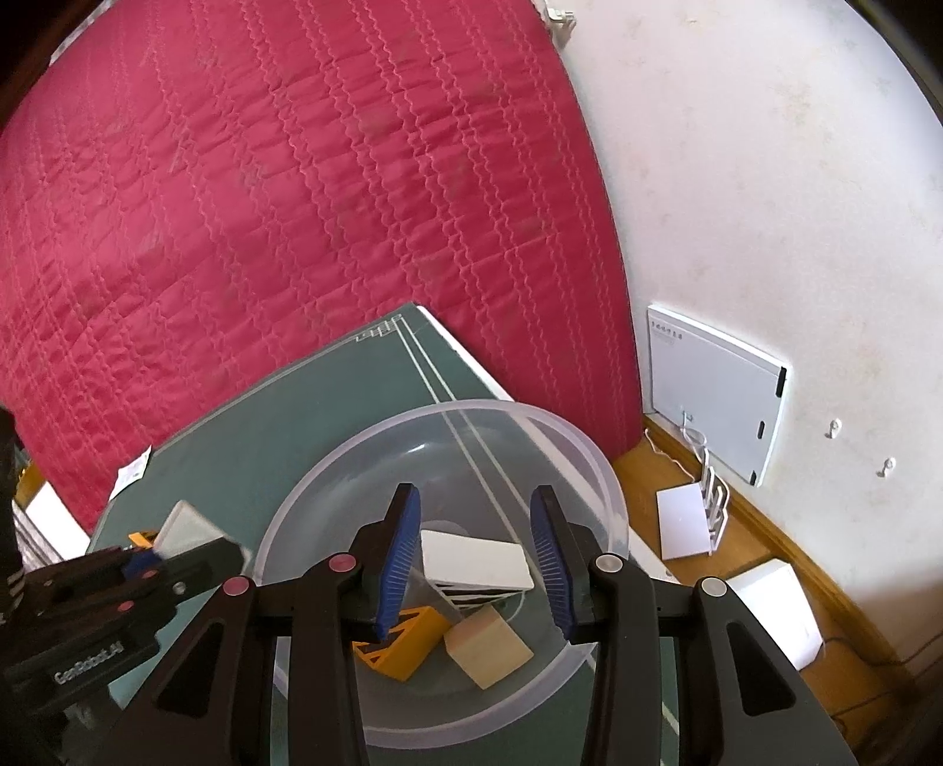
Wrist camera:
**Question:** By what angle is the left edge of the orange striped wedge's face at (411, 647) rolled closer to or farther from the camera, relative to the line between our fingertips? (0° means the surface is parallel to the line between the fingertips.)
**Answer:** 45° closer

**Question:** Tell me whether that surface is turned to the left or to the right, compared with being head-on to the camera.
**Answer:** right

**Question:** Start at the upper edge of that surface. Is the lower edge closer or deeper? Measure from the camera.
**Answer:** deeper

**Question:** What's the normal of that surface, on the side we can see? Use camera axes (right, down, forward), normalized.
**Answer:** (0.71, 0.08, -0.70)

